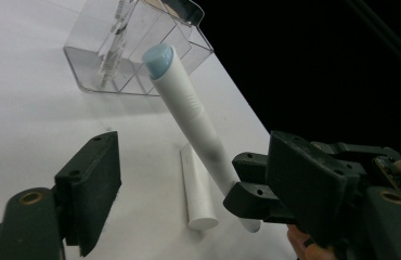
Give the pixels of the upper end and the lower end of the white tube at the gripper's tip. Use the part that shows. (150, 47) and (234, 191)
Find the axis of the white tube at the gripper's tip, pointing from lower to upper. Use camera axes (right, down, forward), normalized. x=-0.37, y=-0.65, z=-0.66
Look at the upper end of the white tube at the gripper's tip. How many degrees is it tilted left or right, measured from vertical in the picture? 30° left
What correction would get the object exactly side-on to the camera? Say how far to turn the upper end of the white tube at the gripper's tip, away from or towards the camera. turn it 44° away from the camera
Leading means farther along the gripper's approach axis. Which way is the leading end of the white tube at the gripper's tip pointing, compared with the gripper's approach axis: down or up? down
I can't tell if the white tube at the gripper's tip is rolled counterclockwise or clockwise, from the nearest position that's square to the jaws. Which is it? counterclockwise
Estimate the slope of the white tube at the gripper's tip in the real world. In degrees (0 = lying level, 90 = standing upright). 24°
